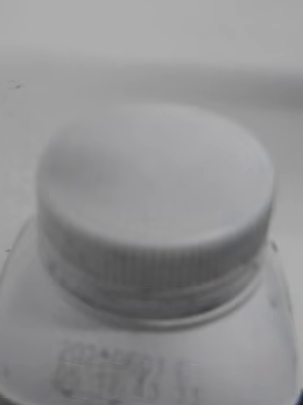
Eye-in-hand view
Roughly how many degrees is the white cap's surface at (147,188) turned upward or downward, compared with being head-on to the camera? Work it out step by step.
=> Normal (right, down, forward): x=0.09, y=-0.69, z=-0.72
Result: 45° up
